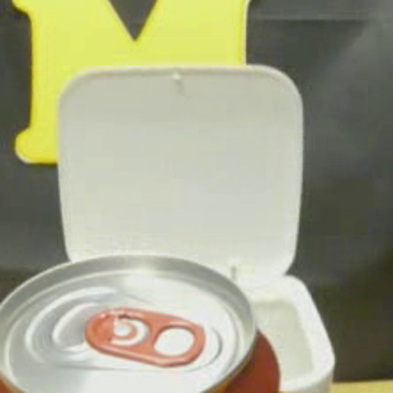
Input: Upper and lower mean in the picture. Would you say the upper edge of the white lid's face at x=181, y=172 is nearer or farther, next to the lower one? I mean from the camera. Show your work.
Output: Normal (right, down, forward): [-0.07, 0.23, -0.97]
Result: Nearer
